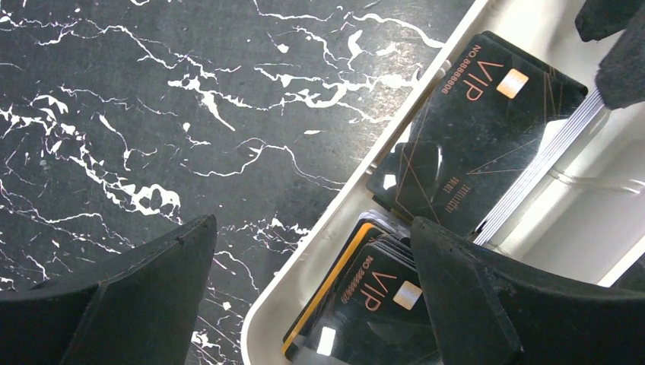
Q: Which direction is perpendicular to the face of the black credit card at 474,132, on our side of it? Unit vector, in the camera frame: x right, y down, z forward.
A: [-0.20, 0.06, -0.98]
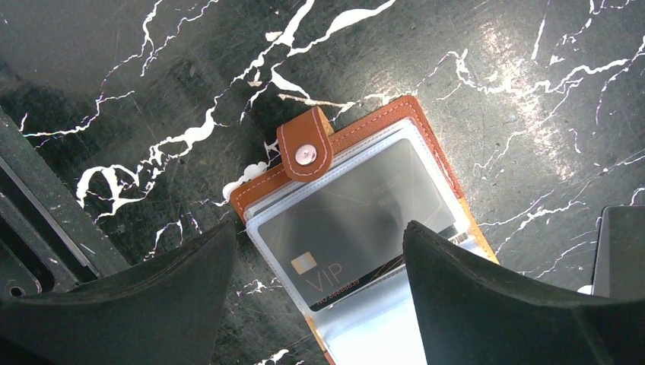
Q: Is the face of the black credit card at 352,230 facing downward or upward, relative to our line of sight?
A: Down.
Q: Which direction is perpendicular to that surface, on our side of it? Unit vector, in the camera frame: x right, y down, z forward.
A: [-0.03, 0.16, -0.99]
